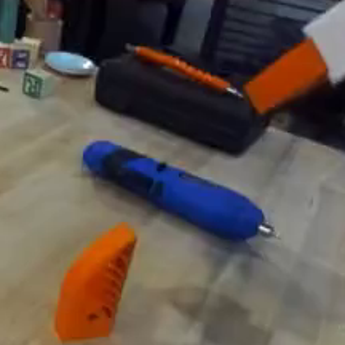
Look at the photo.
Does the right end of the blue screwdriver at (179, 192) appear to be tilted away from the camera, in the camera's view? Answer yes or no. No.
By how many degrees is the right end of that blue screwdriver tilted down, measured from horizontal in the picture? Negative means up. 24
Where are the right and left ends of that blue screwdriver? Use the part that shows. (275, 235) and (85, 149)
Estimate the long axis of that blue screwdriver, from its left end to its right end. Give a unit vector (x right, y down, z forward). x=0.86, y=0.38, z=-0.34
